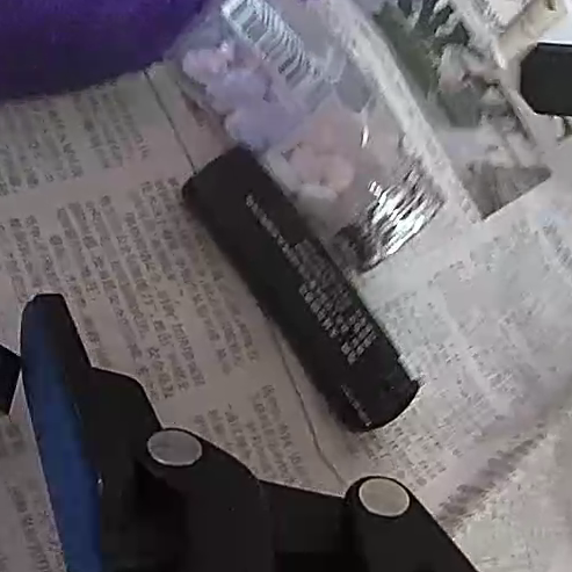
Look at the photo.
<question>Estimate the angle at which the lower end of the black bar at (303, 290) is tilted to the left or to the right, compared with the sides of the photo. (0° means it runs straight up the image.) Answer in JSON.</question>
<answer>{"direction": "right", "degrees": 32}</answer>
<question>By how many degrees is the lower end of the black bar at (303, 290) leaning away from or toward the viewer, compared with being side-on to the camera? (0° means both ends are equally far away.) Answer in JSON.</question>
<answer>{"direction": "away", "degrees": 1}</answer>
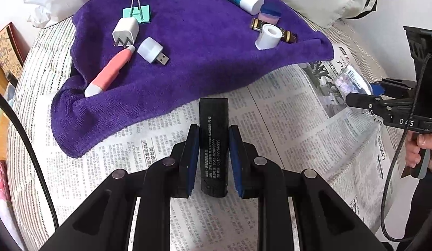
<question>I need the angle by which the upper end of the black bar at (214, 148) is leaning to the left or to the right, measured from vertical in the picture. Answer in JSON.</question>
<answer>{"direction": "right", "degrees": 2}</answer>
